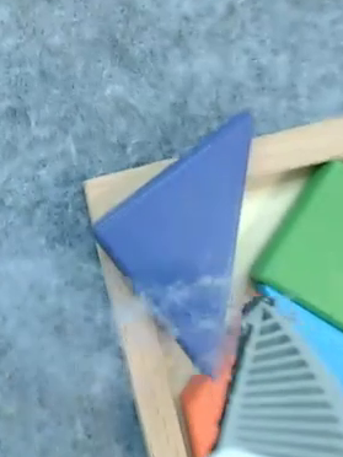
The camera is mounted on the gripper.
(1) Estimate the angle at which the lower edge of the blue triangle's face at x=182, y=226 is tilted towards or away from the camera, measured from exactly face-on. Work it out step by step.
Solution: Normal (right, down, forward): [0.19, 0.10, -0.98]
Result: Away from the camera by 5 deg.
